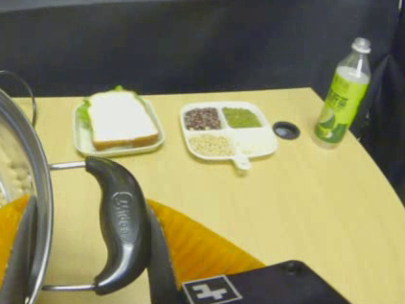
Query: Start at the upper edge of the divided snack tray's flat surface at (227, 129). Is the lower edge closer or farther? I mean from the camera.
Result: closer
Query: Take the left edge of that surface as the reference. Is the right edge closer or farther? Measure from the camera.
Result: farther
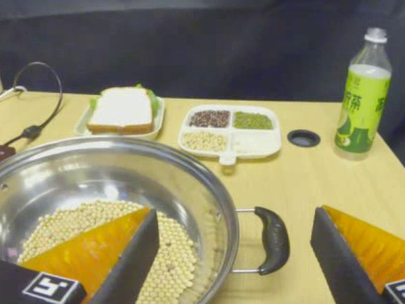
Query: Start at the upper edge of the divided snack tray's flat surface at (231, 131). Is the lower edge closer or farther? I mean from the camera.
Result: closer
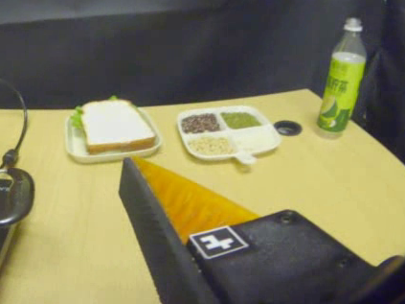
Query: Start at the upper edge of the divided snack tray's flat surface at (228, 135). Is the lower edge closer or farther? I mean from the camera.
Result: closer
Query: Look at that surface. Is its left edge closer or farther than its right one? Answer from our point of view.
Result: closer
